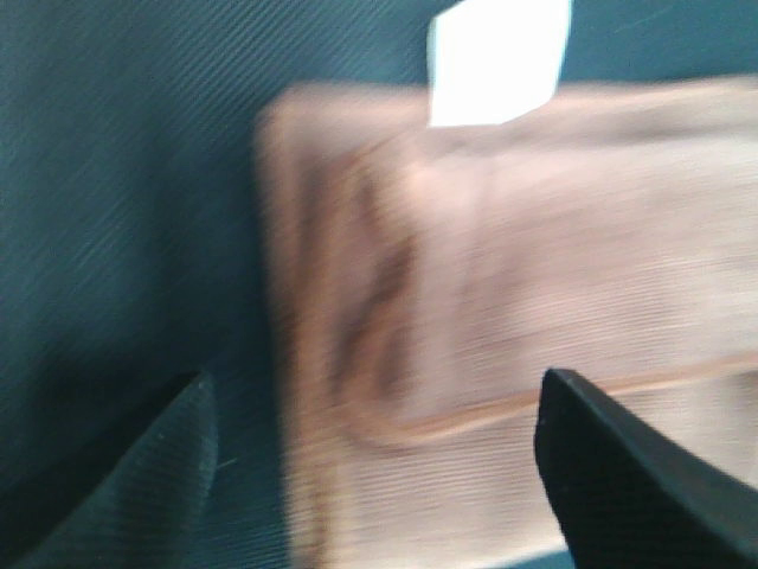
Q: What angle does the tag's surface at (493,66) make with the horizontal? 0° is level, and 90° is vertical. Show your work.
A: Normal (right, down, forward): [0.34, 0.06, -0.94]
Up: [0.37, 0.05, -0.93]
Result: 1°.
